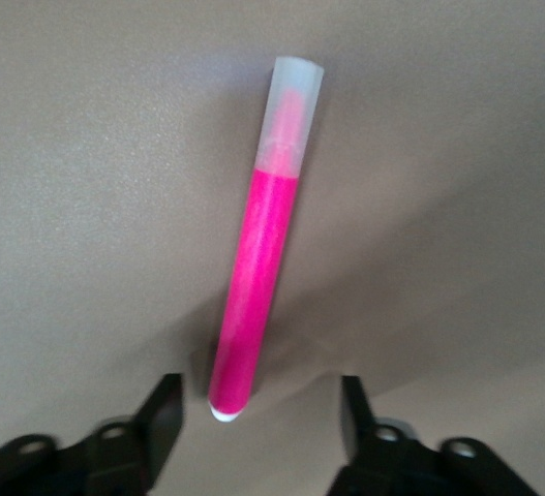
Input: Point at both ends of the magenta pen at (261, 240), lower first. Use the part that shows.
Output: (222, 421) and (301, 58)
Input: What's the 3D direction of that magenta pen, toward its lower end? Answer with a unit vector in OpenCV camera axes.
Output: x=-0.21, y=0.95, z=0.23
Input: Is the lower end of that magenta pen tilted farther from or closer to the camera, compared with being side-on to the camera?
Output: Farther from the camera
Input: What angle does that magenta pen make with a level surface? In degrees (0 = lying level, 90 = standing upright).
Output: 2°
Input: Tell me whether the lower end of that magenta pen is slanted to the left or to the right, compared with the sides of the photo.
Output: To the left
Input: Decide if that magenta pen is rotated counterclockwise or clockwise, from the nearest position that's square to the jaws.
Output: Clockwise
